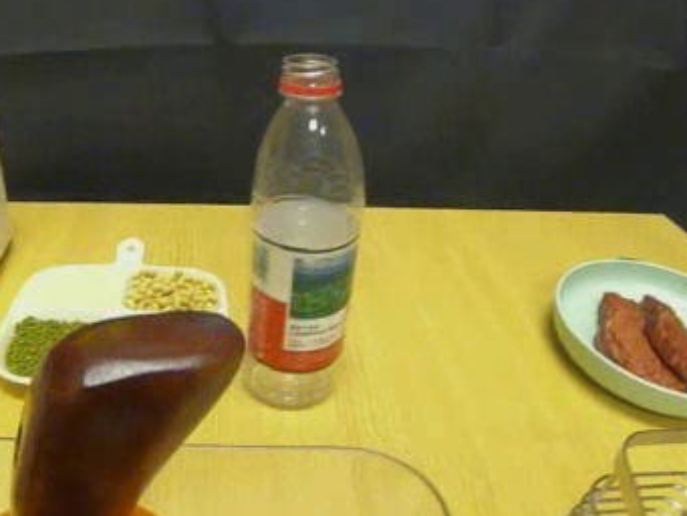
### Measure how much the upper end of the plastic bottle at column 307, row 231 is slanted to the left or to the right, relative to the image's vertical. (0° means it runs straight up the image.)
To the right by 4°

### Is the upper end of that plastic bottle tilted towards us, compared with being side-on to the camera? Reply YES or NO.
YES

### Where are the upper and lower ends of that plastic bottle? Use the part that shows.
column 312, row 55 and column 285, row 406

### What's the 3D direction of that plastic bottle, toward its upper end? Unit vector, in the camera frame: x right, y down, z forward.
[0.09, -0.94, -0.34]

